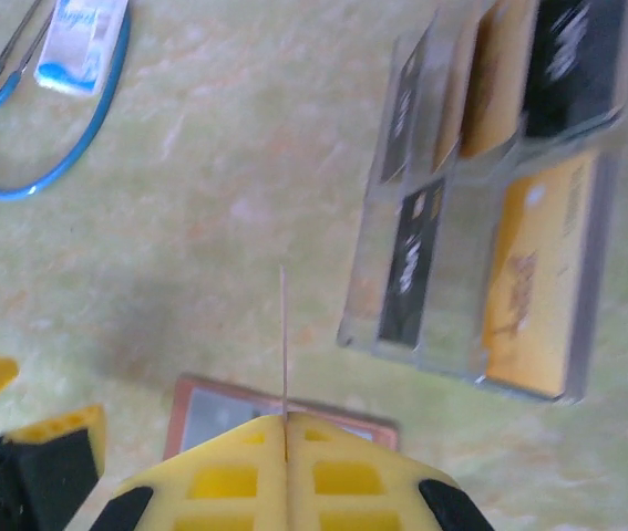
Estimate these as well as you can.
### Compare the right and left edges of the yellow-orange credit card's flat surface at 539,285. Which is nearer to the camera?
right

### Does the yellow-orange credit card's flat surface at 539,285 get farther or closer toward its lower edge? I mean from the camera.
closer

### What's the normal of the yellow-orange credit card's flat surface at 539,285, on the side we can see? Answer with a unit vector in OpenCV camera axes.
(-0.92, -0.24, -0.31)

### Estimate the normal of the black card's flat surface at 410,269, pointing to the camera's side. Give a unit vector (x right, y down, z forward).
(-0.96, -0.21, -0.20)

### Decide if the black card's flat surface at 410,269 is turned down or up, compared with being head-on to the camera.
up

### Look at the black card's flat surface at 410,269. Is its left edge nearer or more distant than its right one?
more distant

